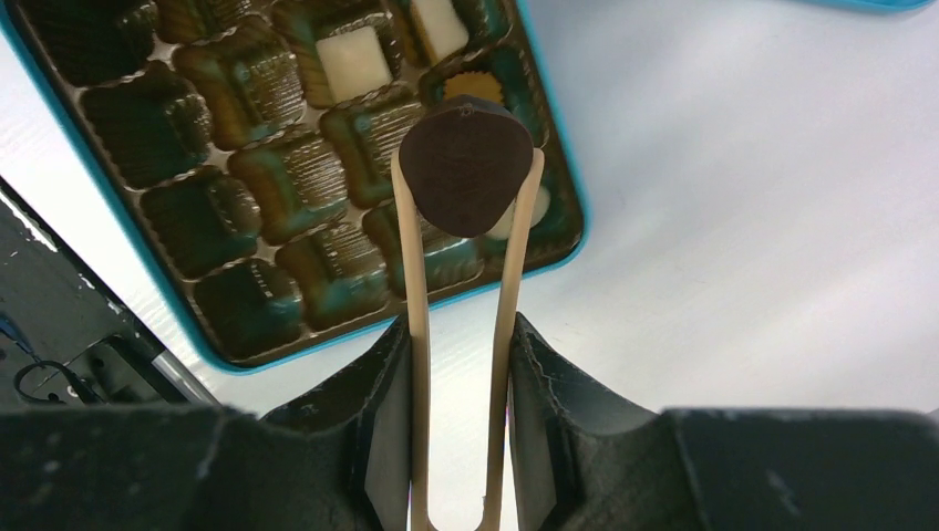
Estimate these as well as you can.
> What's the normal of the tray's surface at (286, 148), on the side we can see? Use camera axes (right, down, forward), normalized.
(0.25, 0.36, -0.90)
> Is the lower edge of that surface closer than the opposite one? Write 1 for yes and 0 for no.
0
